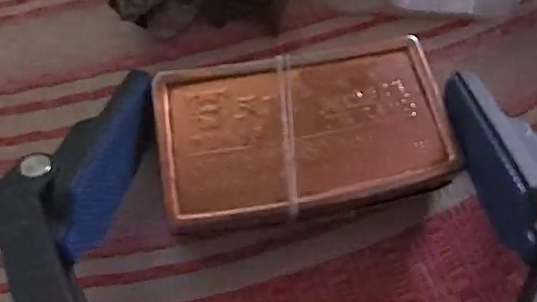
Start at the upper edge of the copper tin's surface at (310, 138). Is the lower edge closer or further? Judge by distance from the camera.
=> Closer
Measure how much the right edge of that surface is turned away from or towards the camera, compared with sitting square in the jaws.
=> Away from the camera by 2 degrees
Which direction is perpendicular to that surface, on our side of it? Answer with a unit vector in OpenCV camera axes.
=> [-0.02, -0.31, -0.95]
